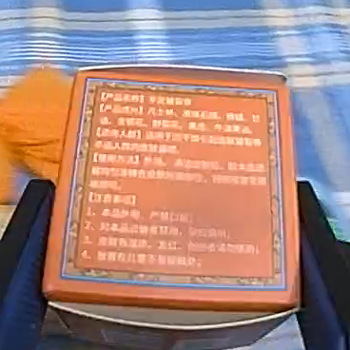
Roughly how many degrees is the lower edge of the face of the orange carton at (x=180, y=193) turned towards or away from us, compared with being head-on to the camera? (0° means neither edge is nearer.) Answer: 22 degrees towards us
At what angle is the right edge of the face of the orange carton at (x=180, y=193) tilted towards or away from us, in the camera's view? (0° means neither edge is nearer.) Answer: 5 degrees away from us
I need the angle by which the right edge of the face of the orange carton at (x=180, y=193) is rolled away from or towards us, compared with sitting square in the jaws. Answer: 3 degrees away from us
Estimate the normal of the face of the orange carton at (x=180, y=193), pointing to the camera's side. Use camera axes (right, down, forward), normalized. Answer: [0.07, -0.40, -0.91]
